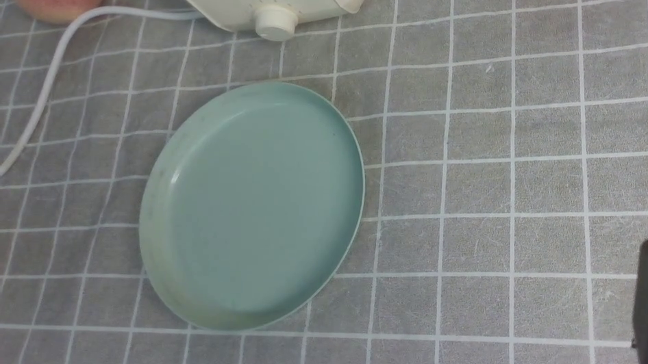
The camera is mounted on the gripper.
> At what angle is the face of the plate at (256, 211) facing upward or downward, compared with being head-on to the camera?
up by 15 deg
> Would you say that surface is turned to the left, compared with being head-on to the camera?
yes
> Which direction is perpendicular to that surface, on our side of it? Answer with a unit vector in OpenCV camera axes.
[-0.48, -0.25, -0.84]
